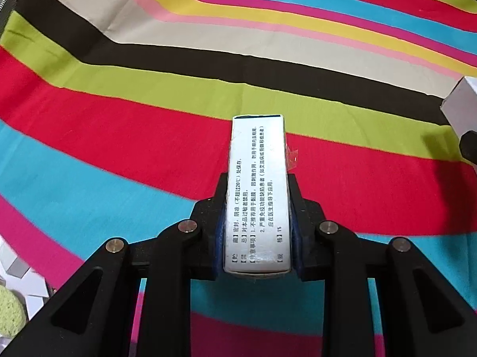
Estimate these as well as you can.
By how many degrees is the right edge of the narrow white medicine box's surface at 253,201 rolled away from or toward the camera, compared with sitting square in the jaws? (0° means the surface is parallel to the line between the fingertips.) toward by 5 degrees
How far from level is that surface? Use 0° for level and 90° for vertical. 7 degrees
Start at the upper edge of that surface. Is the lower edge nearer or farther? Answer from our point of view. nearer
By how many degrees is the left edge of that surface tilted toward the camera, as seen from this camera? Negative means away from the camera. -5
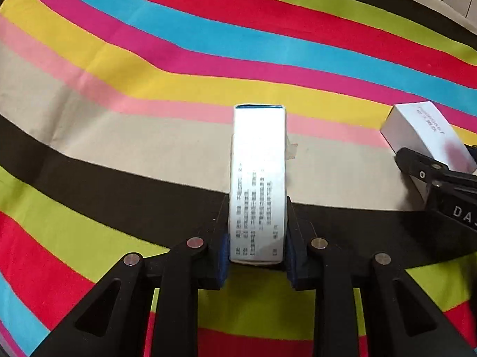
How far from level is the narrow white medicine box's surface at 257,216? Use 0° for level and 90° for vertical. 20 degrees
